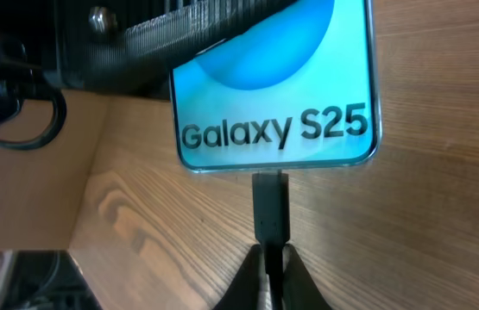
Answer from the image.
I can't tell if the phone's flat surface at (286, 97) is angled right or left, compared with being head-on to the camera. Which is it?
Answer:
left
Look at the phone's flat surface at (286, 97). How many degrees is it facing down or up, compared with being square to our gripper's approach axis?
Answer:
18° up
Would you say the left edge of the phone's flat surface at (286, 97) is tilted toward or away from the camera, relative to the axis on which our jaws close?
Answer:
away
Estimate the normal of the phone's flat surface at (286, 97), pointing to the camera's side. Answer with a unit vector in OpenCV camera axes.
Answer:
[-0.48, 0.10, -0.87]
